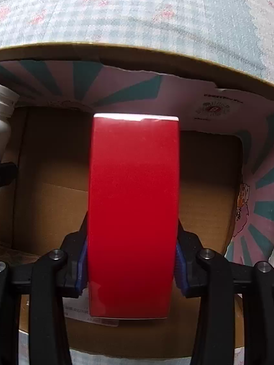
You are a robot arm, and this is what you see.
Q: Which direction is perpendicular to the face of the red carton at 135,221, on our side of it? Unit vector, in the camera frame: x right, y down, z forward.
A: (0.04, -0.02, -1.00)
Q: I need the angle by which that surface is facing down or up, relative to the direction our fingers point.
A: up by 21°
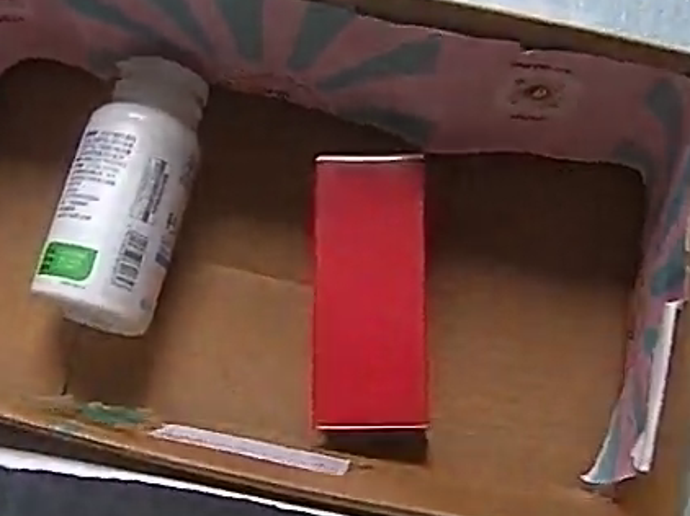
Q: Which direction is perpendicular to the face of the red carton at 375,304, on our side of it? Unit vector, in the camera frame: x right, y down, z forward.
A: (-0.08, -0.29, -0.95)
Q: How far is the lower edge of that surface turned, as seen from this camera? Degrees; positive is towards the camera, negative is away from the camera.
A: 14
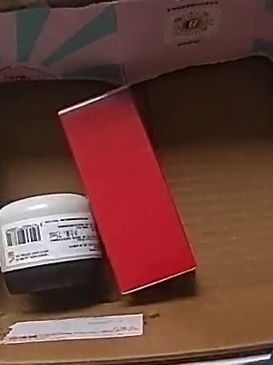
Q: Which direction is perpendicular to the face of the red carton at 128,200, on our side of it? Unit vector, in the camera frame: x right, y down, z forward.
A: (-0.07, -0.17, -0.98)
